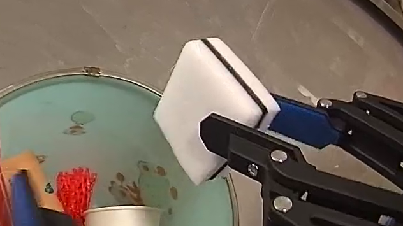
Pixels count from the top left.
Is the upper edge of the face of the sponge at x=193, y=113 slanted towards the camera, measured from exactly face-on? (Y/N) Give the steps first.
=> Normal (right, down, forward): x=-0.69, y=0.26, z=-0.67
Result: Y
